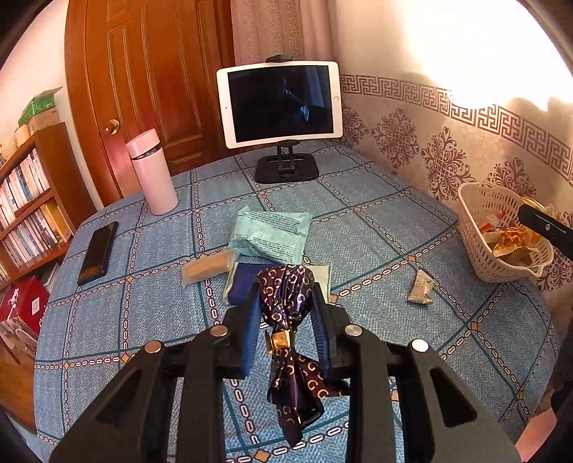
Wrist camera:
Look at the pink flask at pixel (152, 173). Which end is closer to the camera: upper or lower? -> The upper end.
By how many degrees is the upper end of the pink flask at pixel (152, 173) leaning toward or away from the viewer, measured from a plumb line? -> Toward the viewer by 2°.
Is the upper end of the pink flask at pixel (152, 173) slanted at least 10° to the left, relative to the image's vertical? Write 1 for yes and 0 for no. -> 1
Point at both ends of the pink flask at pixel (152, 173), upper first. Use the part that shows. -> (140, 133) and (166, 213)
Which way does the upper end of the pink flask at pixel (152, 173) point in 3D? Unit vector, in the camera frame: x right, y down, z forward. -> x=-0.03, y=-0.76, z=-0.65
